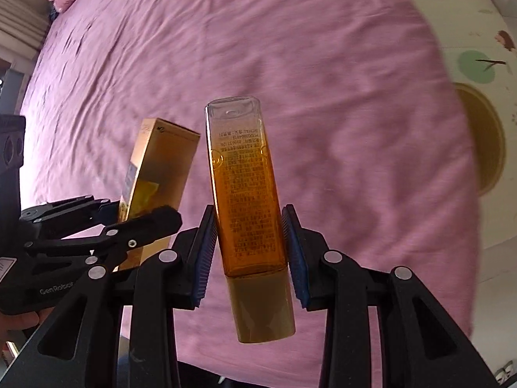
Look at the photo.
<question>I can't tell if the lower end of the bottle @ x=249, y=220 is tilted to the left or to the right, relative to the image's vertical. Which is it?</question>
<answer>to the right</answer>
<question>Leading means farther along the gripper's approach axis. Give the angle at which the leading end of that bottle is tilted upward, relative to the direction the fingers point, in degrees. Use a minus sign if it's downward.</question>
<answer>57</answer>
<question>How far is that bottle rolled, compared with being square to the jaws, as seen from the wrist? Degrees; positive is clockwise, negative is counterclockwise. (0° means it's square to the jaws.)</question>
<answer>-10</answer>
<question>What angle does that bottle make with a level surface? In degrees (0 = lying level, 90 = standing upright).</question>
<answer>1°</answer>
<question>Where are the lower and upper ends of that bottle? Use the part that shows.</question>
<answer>x=268, y=341 and x=231, y=97</answer>
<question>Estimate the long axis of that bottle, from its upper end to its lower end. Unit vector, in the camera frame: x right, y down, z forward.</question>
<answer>(0.15, 0.98, -0.13)</answer>
